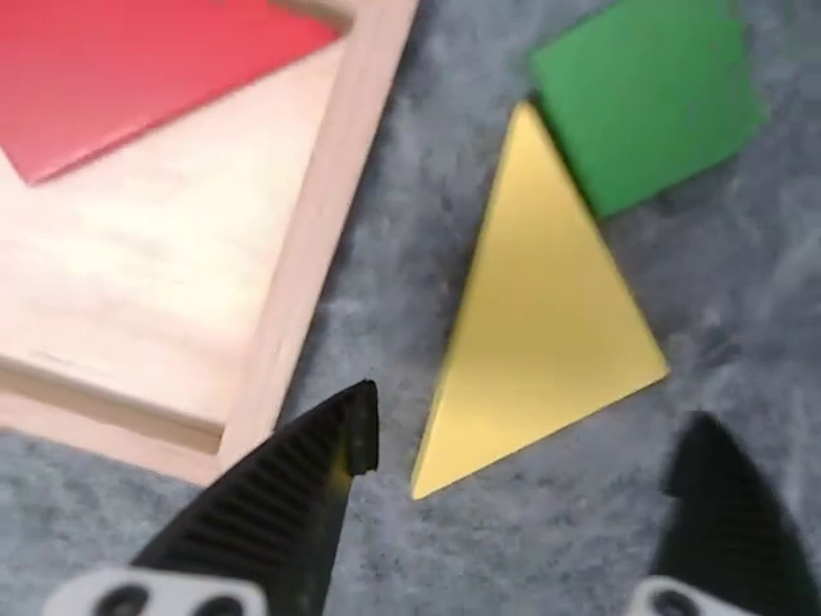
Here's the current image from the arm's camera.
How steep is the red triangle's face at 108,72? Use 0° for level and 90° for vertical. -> 2 degrees
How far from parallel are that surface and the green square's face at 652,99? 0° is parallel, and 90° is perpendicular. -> 4 degrees
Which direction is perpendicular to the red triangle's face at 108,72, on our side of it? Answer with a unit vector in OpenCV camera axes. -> (0.01, 0.37, -0.93)
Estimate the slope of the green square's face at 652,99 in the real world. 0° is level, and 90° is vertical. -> 3 degrees
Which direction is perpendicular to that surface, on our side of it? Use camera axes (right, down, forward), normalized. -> (0.04, 0.30, -0.95)
